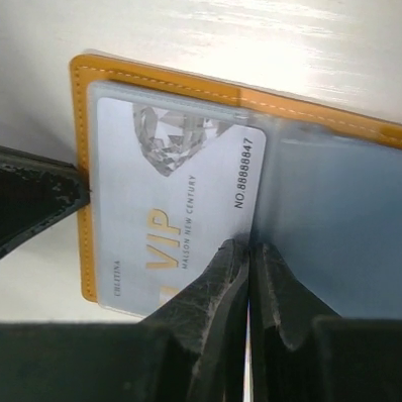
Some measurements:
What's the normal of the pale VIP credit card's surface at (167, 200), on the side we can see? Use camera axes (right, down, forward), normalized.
x=-0.39, y=0.43, z=-0.82
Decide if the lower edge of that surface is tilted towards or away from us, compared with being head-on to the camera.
Away from us
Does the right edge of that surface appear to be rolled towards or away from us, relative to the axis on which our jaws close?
Towards us
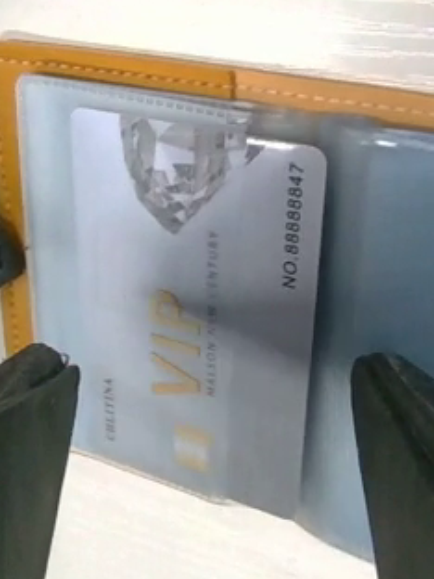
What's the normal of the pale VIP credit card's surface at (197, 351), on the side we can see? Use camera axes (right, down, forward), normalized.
x=-0.41, y=0.38, z=-0.83
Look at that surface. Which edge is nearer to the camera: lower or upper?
The upper edge
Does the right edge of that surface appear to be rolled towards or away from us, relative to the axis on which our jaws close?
Towards us
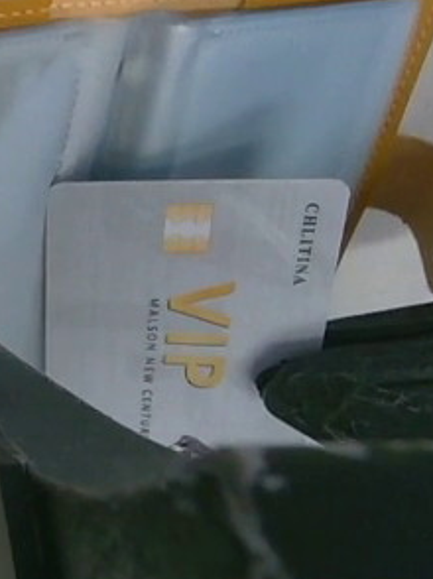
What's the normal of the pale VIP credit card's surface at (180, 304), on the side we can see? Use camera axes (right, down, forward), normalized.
x=0.18, y=0.54, z=-0.82
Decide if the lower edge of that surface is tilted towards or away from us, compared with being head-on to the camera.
Away from us
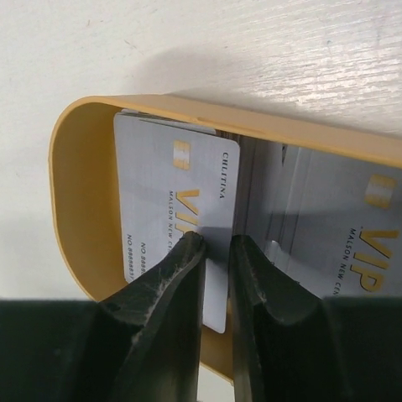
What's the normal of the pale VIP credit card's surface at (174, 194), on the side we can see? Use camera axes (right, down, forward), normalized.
x=-0.56, y=0.28, z=-0.78
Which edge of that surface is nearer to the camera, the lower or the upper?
The upper edge
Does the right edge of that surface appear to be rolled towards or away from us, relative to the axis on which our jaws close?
Towards us
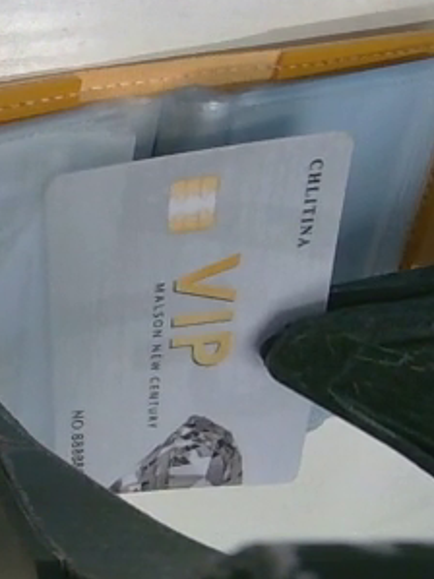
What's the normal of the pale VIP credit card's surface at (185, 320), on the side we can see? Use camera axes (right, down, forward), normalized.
x=0.44, y=0.47, z=-0.77
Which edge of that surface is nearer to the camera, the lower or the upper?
The upper edge
